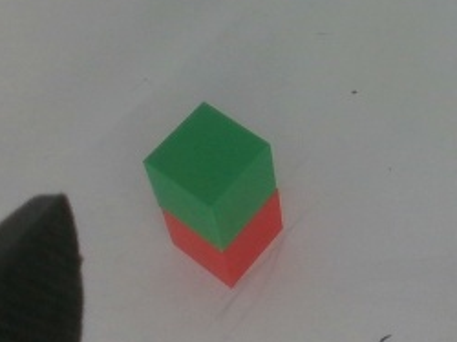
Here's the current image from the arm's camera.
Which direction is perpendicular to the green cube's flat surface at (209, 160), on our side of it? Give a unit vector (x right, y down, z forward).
[-0.16, -0.51, -0.85]

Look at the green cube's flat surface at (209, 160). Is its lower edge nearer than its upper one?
Yes.

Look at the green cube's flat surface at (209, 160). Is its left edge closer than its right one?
No.

